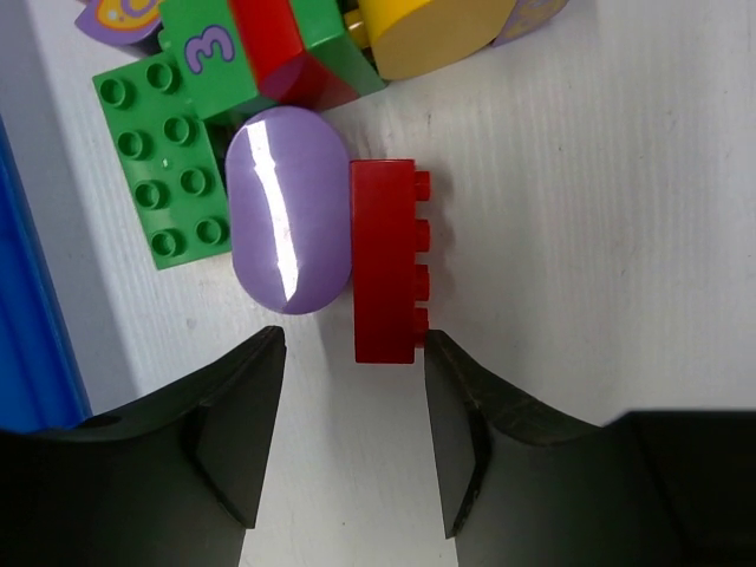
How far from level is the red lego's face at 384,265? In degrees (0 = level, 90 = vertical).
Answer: 5°
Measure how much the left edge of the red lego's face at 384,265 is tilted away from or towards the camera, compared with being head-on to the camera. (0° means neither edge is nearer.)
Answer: 1° away
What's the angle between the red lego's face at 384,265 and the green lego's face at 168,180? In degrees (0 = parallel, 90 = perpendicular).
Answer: 7°
